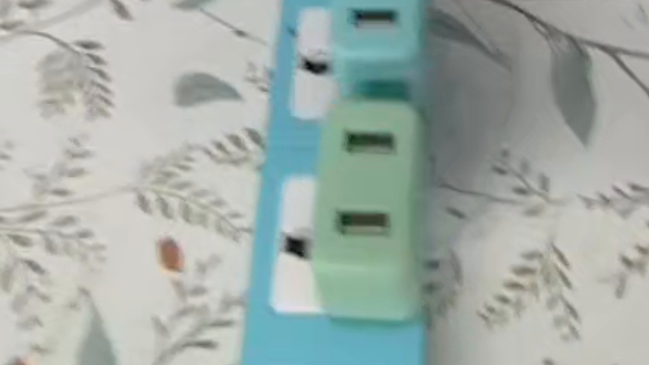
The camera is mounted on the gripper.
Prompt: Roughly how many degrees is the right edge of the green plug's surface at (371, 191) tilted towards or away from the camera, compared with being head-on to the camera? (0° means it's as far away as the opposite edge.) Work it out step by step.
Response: Normal (right, down, forward): (-0.11, -0.32, -0.94)
Result: 4 deg towards the camera

